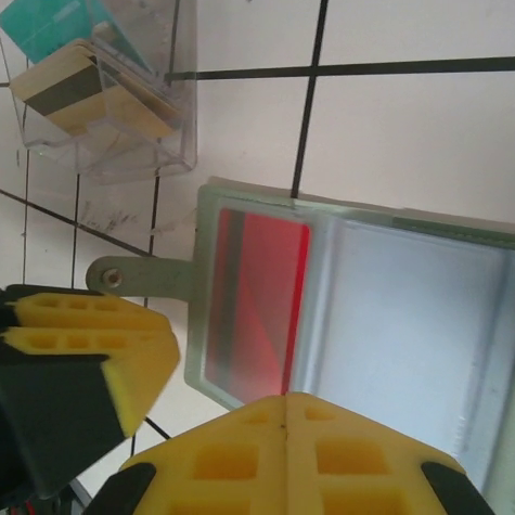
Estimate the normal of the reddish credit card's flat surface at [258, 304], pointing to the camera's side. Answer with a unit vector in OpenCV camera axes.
[-0.71, 0.03, -0.71]
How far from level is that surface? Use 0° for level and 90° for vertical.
1°.
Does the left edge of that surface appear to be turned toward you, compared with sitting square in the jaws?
No.
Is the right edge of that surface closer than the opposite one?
Yes.
